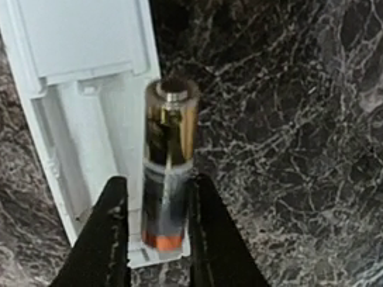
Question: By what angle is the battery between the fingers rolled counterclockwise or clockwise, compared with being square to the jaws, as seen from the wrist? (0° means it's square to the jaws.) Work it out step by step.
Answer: Ends: upper (171, 77); lower (166, 251)
Axis, lower to upper (right, down, forward): (0.04, -0.84, -0.53)
Fingers: (-0.05, -0.75, 0.66)
Result: 1° CW

